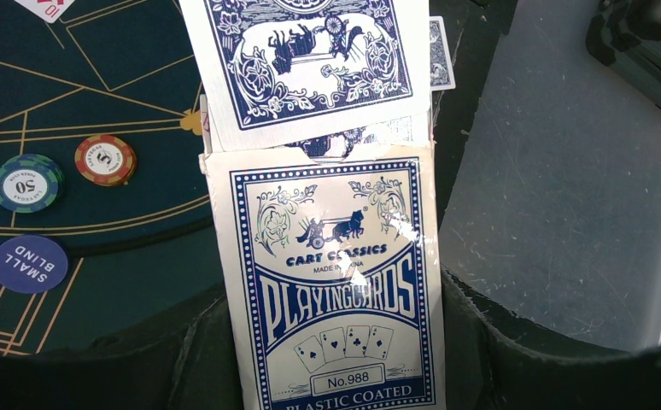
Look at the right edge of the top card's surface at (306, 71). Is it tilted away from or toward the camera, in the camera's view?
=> away
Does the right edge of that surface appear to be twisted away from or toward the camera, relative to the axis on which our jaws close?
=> away
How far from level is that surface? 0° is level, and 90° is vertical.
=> 6 degrees
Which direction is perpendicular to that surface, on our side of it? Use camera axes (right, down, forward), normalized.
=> (0.19, 0.03, -0.98)
